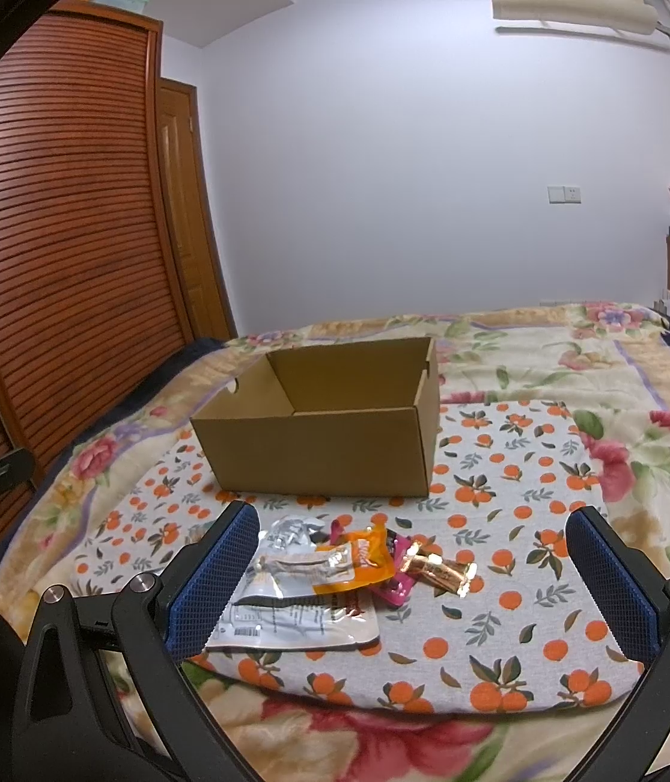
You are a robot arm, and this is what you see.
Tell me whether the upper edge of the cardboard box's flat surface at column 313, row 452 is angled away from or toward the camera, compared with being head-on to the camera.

Toward the camera.

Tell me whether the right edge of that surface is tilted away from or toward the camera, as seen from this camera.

Toward the camera.

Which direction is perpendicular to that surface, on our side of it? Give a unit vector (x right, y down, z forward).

(-0.28, 0.49, -0.83)

